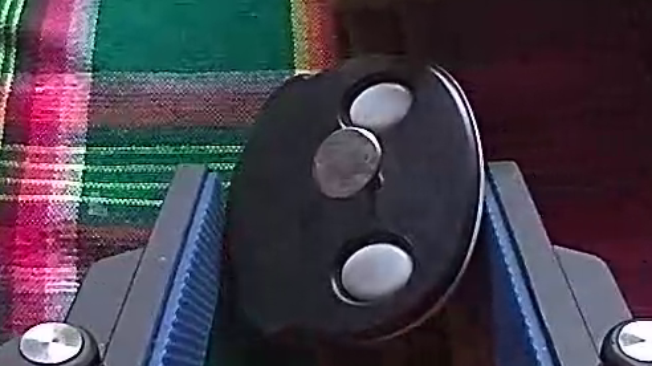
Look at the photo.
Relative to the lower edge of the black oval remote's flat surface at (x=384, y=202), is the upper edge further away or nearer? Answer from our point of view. further away
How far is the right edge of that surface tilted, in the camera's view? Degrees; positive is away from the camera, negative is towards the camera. -19
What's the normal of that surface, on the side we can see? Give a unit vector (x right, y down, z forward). [-0.37, -0.38, -0.85]
